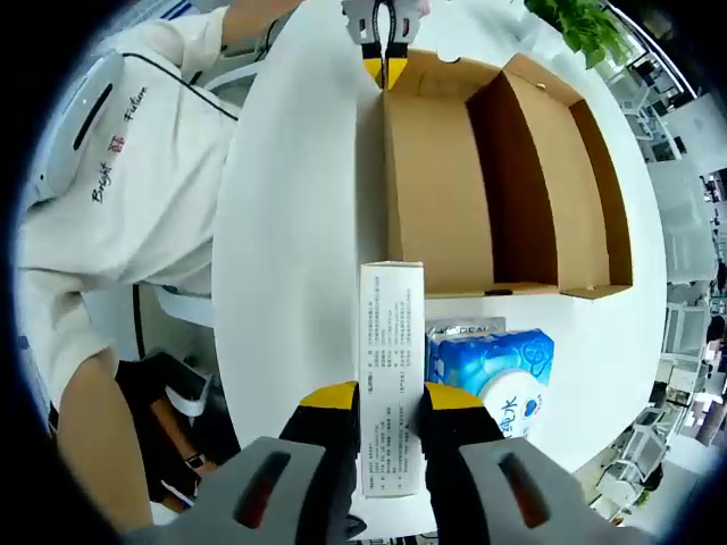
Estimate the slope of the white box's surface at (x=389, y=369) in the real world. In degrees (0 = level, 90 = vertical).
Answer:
9°.
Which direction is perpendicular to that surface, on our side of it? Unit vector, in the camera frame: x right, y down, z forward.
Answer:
x=-0.03, y=-0.21, z=-0.98
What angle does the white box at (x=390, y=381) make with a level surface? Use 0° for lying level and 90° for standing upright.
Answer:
9°.
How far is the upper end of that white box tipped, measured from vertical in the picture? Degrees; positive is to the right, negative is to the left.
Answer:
-1
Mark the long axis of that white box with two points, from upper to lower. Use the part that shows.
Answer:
(x=387, y=262) and (x=391, y=497)
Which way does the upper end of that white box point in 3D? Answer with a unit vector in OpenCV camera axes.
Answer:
x=0.00, y=-0.98, z=0.21
